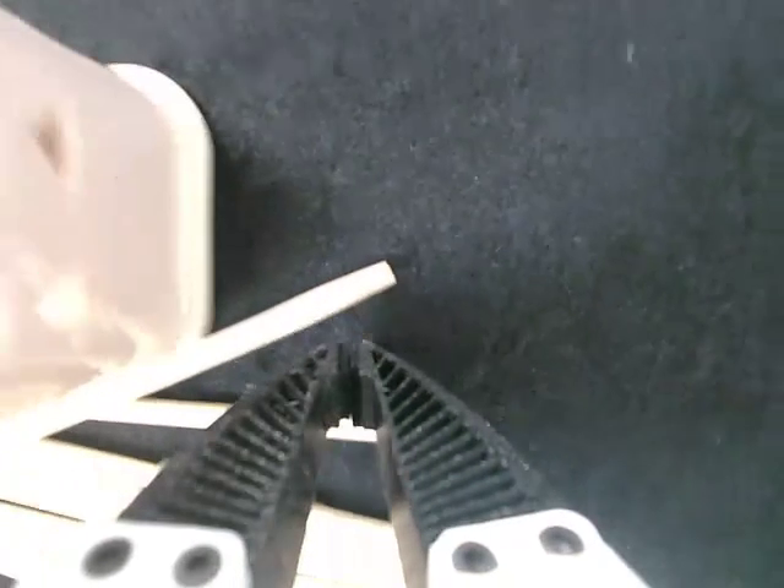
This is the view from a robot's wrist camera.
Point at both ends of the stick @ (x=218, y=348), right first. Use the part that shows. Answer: (x=391, y=270) and (x=2, y=446)
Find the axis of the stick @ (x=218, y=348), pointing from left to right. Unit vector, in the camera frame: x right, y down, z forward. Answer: x=0.90, y=-0.40, z=-0.20
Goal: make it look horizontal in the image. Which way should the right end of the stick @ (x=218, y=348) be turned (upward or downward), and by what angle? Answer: turn it 24 degrees downward
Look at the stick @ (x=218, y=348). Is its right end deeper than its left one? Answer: no
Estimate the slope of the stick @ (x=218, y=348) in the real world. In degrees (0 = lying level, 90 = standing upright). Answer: 1 degree
